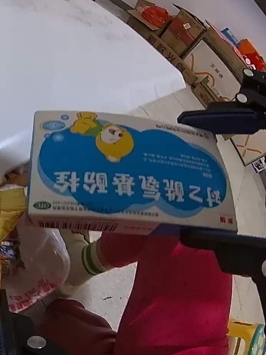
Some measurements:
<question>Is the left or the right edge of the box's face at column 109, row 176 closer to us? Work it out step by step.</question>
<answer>Normal (right, down, forward): x=0.27, y=-0.49, z=-0.83
Result: left</answer>
